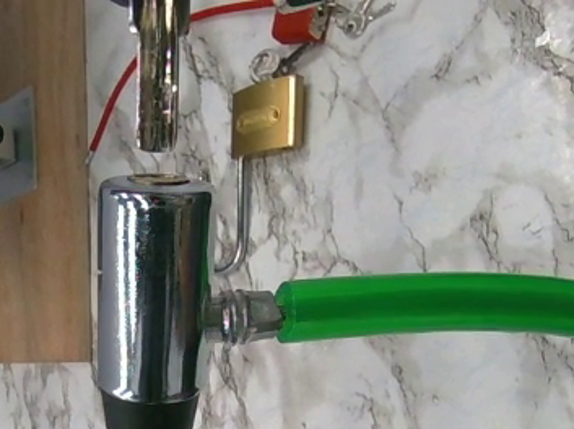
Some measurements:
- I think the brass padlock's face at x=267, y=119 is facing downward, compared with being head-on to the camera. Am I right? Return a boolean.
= False
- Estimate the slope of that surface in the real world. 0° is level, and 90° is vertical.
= 3°.
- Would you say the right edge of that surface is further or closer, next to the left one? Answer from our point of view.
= Closer.
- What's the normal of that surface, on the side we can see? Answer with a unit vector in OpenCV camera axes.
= (-0.60, -0.10, -0.79)
